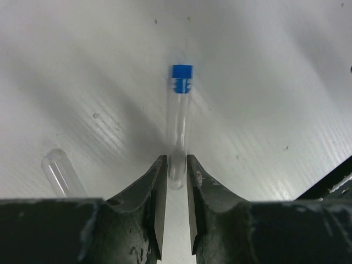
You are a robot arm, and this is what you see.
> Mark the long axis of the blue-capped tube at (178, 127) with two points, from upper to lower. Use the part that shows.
(181, 64) and (175, 189)
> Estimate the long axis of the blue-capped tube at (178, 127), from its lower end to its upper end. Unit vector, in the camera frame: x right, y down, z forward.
[0.04, -0.97, -0.23]
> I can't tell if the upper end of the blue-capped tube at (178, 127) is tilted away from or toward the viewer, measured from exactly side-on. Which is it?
toward the viewer
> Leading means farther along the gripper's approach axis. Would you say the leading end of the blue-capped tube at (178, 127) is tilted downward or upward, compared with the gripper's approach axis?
upward
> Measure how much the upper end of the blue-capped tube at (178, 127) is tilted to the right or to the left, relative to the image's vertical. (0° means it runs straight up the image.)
to the right by 3 degrees
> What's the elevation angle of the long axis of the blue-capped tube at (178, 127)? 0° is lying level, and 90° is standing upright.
1 degree
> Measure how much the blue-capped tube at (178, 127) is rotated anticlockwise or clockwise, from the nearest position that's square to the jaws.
clockwise by 4 degrees
